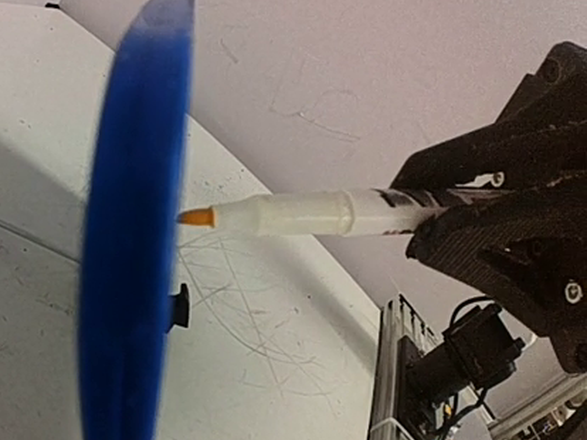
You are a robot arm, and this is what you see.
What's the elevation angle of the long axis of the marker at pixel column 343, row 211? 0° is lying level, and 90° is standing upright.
36°
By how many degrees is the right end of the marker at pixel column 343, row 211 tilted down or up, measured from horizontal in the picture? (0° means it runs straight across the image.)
up by 4°
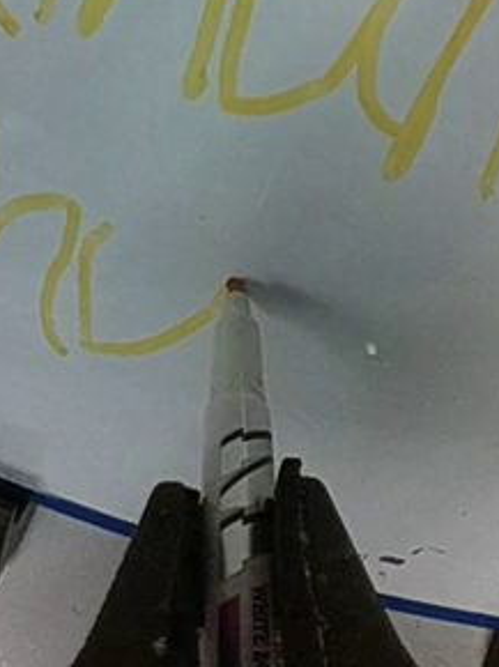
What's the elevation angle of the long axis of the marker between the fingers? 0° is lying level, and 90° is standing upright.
38°
